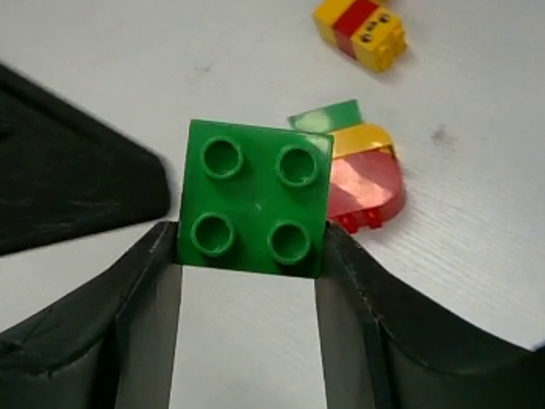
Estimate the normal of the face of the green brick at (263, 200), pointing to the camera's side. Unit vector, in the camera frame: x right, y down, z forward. (0.08, -0.01, -1.00)
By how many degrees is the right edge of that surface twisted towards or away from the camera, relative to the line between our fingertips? Away from the camera by 3 degrees
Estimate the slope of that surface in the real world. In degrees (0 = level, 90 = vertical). 29 degrees
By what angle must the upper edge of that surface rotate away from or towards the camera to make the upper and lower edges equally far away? Turn it towards the camera by 1 degree
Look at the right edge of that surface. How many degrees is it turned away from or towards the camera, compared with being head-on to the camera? Away from the camera by 4 degrees
